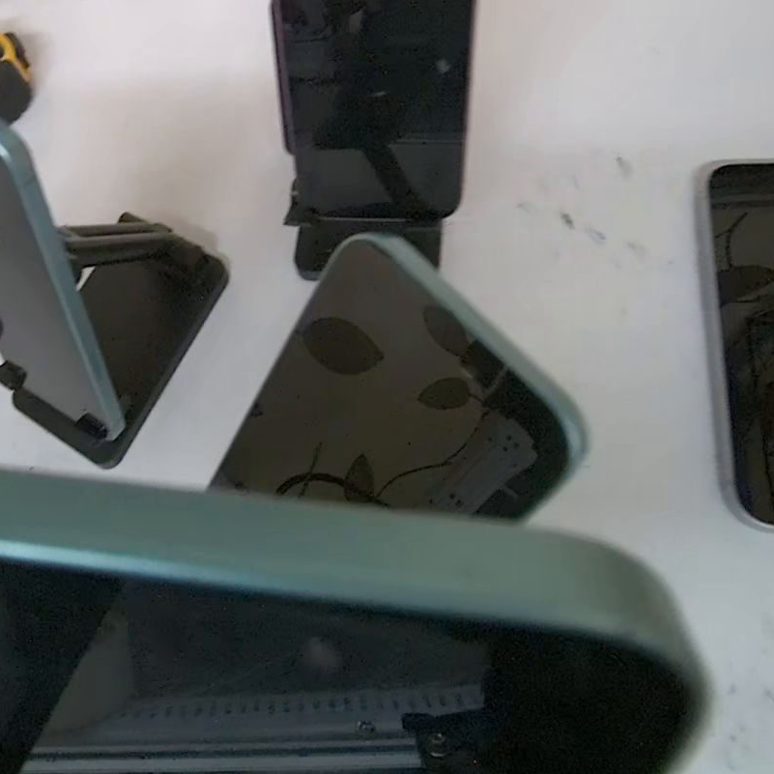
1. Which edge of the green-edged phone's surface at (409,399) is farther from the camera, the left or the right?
The left edge.
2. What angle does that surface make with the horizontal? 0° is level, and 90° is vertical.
46°.
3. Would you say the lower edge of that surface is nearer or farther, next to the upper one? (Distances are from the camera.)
Farther.
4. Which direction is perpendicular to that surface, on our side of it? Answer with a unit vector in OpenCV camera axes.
x=-0.55, y=0.23, z=-0.80
